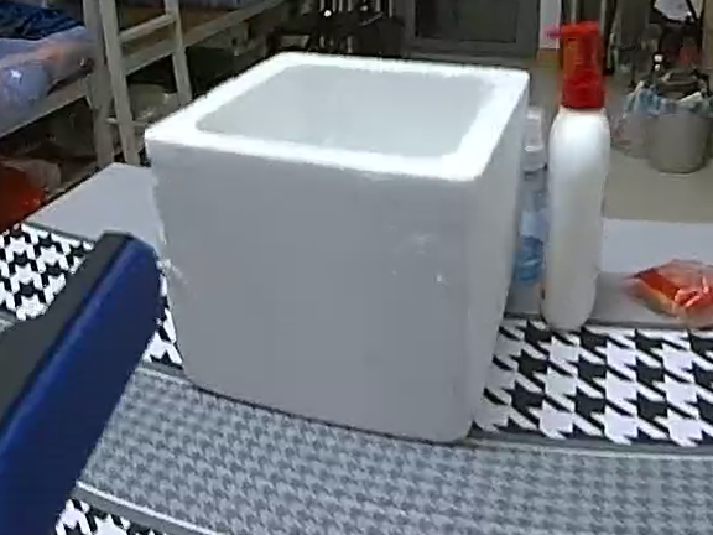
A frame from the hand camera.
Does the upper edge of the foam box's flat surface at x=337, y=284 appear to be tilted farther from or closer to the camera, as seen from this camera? Closer.
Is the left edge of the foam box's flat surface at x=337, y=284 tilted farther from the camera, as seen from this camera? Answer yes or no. Yes.
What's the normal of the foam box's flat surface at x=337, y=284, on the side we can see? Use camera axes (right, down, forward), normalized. x=-0.33, y=0.48, z=-0.81
